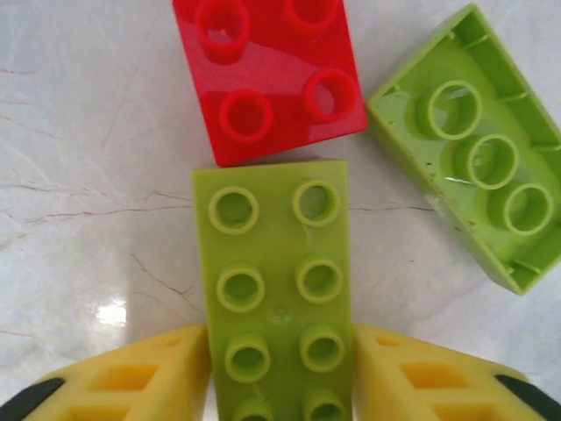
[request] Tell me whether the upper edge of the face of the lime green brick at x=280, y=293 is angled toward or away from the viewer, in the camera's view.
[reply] Toward
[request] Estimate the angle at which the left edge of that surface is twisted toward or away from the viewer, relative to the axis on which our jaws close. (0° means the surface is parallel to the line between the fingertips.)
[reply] 5° toward
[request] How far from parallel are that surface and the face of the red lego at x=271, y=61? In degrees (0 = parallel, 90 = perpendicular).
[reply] 4°
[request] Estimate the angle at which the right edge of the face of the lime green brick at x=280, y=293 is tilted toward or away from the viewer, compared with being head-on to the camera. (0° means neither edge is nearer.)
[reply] 6° away
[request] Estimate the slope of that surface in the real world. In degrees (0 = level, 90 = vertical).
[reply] 3°
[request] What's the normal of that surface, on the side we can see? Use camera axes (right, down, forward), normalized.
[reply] (0.10, 0.15, -0.98)
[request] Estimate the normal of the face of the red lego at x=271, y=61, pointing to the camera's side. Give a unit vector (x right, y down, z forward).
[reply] (0.14, 0.20, -0.97)
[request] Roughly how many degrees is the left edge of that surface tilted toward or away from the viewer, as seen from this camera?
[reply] 7° toward
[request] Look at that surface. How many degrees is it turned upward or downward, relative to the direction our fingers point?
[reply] 14° up
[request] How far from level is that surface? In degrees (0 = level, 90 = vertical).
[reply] 2°
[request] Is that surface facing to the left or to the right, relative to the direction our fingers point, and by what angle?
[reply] 7° right
